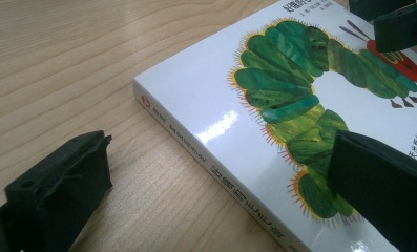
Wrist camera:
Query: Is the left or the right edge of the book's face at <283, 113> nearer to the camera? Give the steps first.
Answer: Normal (right, down, forward): x=0.23, y=-0.50, z=-0.83
Result: the left edge
